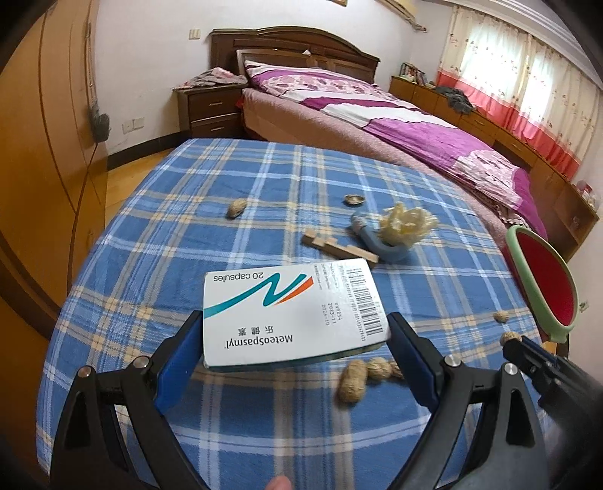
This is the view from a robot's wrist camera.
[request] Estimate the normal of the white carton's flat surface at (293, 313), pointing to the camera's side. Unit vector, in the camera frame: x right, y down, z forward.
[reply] x=0.09, y=-0.64, z=-0.76
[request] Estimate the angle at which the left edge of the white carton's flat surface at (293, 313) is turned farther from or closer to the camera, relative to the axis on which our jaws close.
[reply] Closer to the camera by 4°
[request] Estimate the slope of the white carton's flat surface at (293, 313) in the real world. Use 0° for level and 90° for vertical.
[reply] 5°
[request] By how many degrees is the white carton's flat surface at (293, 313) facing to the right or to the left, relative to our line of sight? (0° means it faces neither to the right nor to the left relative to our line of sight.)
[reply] To the right by 4°
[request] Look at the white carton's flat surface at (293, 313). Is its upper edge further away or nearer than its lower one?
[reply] Further away
